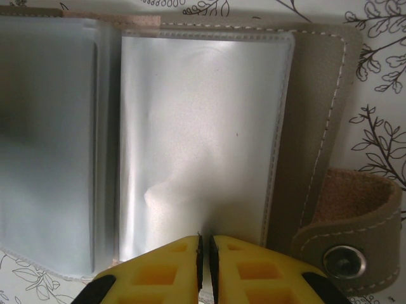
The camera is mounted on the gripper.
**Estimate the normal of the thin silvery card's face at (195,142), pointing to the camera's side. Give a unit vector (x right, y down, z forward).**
[-0.28, 0.27, -0.92]

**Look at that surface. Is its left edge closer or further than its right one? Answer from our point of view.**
further

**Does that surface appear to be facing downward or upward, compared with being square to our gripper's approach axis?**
up

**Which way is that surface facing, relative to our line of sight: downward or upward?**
down

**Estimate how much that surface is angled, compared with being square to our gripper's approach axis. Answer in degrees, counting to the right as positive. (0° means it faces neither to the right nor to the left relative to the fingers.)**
-16

